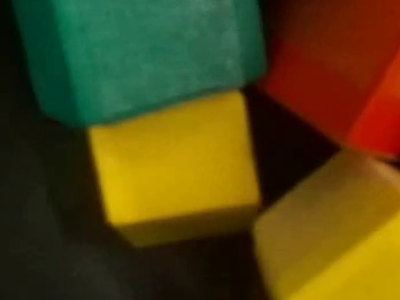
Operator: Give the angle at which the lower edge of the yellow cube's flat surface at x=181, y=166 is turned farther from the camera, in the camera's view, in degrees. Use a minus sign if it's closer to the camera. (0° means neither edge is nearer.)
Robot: 15
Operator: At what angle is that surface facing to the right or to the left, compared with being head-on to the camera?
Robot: to the right by 5°
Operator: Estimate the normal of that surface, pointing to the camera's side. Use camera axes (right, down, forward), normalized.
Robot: x=0.11, y=0.24, z=-0.96
